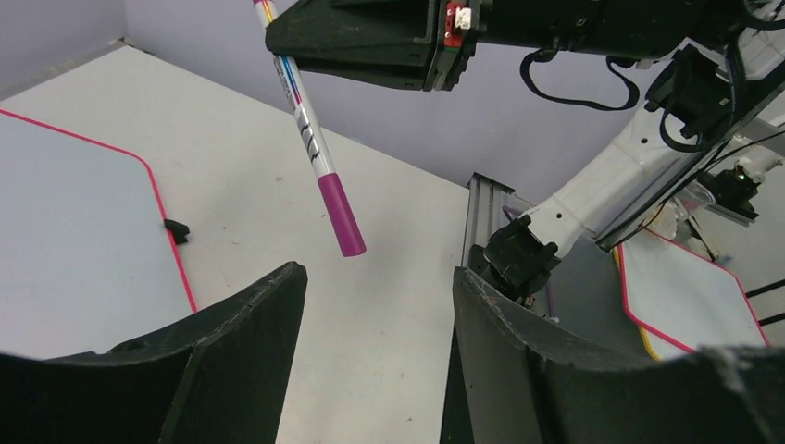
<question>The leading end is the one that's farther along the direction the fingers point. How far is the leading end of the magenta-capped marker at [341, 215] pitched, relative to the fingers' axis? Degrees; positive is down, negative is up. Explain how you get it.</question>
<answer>Ends: upper [326, 174]; lower [355, 256]
Axis, lower to upper (right, down, forward): [-0.34, -0.94, 0.08]
Fingers: [0.01, -0.77, 0.64]
Result: -35</answer>
